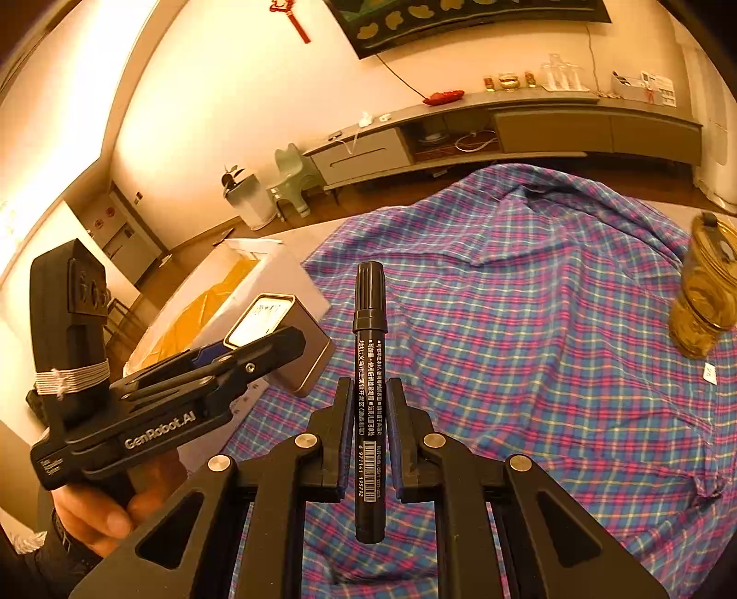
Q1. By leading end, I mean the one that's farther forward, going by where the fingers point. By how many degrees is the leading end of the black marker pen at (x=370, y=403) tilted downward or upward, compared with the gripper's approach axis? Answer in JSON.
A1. {"direction": "up", "degrees": 49}

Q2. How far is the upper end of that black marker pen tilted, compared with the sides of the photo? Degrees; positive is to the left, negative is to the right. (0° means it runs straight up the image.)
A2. 0

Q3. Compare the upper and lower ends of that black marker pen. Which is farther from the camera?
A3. the upper end

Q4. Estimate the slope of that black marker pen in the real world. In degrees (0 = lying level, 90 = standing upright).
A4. 16 deg

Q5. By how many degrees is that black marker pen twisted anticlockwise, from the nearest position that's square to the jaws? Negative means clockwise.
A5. 1

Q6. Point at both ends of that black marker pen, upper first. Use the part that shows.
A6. (x=369, y=261) and (x=371, y=543)

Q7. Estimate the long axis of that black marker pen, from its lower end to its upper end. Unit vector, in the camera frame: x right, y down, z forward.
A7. x=-0.01, y=-0.88, z=0.48

